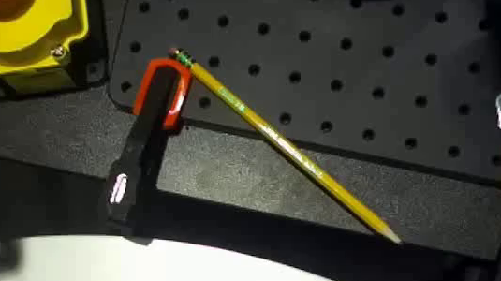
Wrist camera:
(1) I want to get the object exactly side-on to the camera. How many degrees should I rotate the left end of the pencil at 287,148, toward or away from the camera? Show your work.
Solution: Ends: left 173,50; right 399,244
Axis, right to left (right, down, forward): x=-0.76, y=-0.64, z=0.13
Result: turn it 5 deg toward the camera
